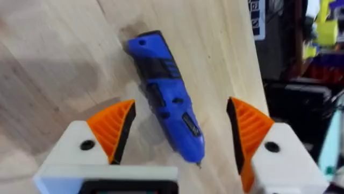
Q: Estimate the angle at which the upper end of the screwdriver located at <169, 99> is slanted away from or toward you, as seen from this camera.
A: 23° toward
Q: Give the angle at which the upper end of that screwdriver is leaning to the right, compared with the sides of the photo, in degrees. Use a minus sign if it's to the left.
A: -23
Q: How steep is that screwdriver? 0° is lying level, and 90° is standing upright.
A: 6°
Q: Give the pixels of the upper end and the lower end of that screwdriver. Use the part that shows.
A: <141, 33> and <197, 164>
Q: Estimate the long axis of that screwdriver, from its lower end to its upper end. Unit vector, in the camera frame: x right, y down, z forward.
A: x=-0.36, y=-0.87, z=-0.35
